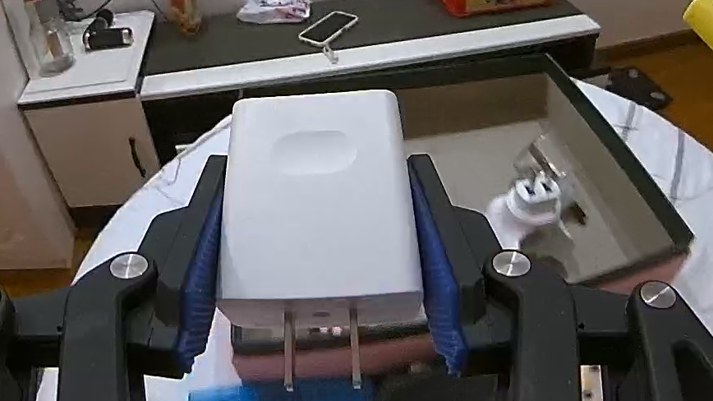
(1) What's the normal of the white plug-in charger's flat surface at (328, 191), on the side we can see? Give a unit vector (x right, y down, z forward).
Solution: x=-0.01, y=-0.49, z=-0.87
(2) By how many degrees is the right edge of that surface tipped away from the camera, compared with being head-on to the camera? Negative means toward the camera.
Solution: -3
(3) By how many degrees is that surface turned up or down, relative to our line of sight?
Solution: 31° up
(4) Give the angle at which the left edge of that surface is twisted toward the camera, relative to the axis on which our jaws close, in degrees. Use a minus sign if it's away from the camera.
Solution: -5
